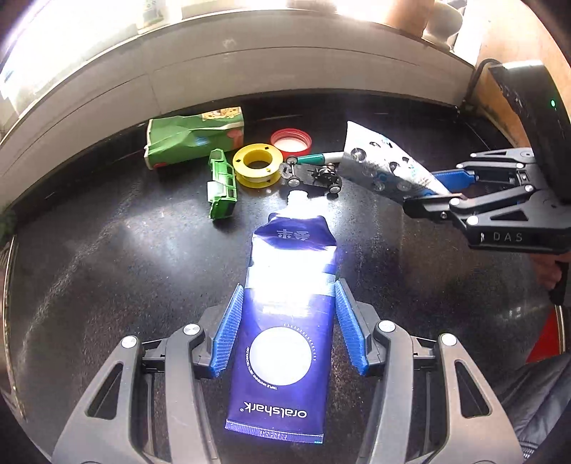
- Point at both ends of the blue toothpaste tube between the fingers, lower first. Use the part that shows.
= (273, 440) and (298, 190)
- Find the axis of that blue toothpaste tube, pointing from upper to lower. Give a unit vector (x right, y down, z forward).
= x=-0.10, y=0.89, z=-0.44
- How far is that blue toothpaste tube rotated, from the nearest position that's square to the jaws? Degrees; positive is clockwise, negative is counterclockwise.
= 7
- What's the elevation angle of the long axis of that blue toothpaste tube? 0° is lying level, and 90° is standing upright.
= 2°
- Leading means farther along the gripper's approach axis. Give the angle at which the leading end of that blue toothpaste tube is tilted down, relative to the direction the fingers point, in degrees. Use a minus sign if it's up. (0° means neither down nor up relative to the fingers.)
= -48
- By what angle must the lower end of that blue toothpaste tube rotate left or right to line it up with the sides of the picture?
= Turn it 6° right
